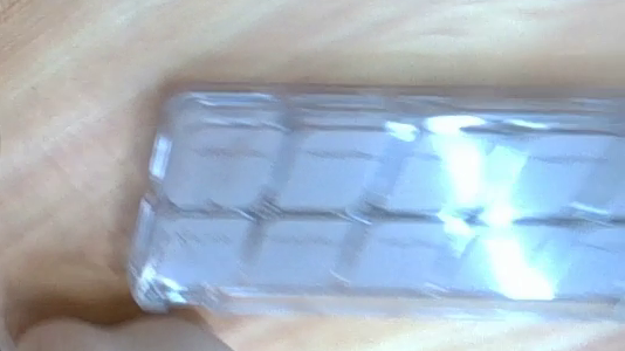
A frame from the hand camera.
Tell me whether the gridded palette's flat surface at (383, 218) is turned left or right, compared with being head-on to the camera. right
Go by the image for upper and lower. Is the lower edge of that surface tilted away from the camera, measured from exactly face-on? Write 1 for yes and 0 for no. 1
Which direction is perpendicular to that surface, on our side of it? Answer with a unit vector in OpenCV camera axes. (0.35, 0.53, -0.77)
